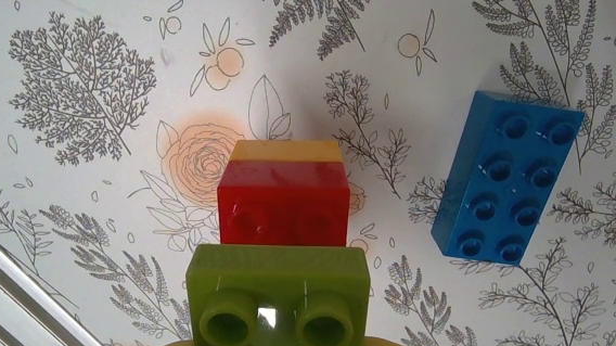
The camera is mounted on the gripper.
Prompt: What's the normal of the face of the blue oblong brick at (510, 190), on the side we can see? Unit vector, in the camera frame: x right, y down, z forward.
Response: x=-0.03, y=0.34, z=-0.94

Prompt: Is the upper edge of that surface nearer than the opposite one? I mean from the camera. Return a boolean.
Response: true

